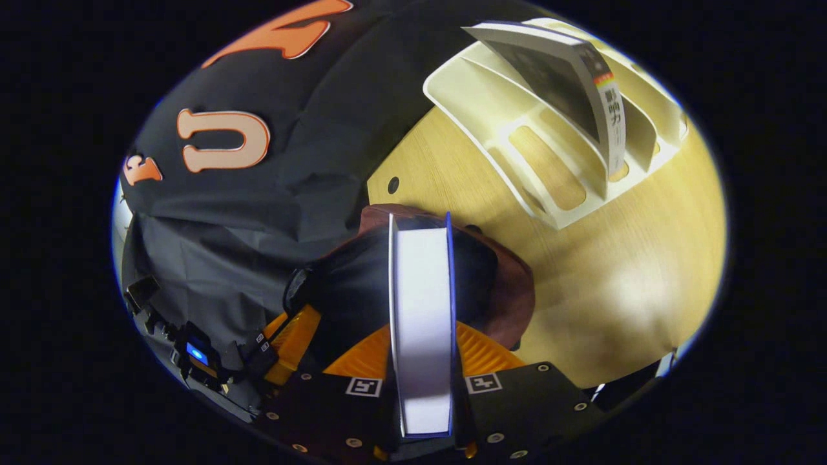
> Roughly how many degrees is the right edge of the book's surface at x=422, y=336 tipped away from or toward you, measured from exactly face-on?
2 deg toward me
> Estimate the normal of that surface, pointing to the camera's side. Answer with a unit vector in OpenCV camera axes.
[-0.07, -0.37, -0.93]
